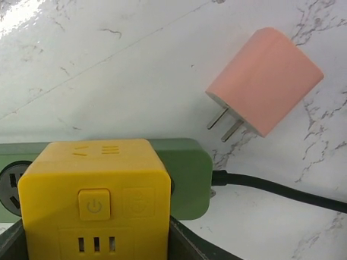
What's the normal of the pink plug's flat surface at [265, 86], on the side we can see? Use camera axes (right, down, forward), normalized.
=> [0.14, 0.14, -0.98]
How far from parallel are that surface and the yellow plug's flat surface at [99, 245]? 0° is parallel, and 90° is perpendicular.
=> 4°
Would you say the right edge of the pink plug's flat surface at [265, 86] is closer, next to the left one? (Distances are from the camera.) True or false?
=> false
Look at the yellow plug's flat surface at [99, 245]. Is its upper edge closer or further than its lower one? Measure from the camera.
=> closer
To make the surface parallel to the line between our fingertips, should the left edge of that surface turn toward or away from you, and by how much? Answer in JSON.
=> {"turn": "toward", "degrees": 1}
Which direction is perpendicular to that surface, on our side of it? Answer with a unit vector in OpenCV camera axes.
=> [0.21, 0.14, -0.97]
